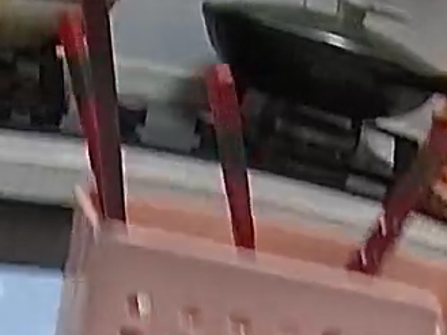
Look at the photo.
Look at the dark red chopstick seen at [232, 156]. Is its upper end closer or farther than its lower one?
closer
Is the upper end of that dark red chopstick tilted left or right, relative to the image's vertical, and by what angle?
9 deg left
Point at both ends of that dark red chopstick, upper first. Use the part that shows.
[217, 64] and [245, 249]
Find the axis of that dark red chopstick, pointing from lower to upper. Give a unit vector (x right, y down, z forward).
x=-0.11, y=-0.86, z=-0.50
